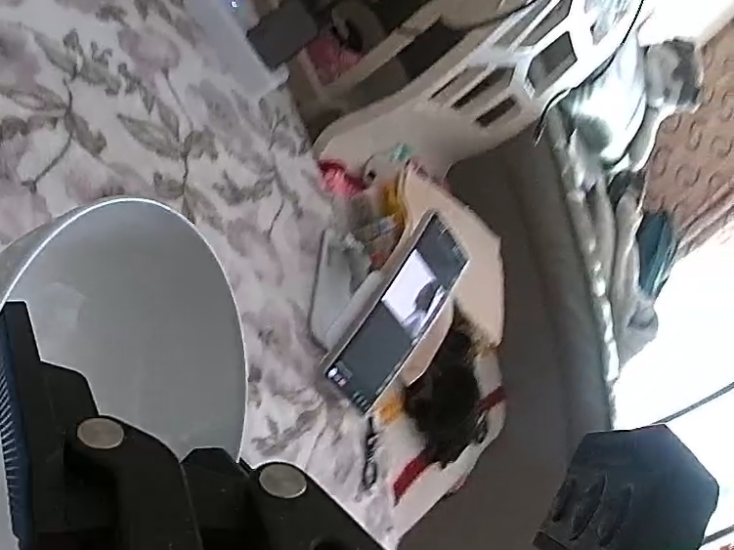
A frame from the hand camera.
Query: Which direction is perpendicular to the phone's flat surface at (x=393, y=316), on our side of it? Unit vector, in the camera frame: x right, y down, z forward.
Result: x=0.61, y=0.24, z=-0.76
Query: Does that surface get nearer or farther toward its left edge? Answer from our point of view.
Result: Nearer.
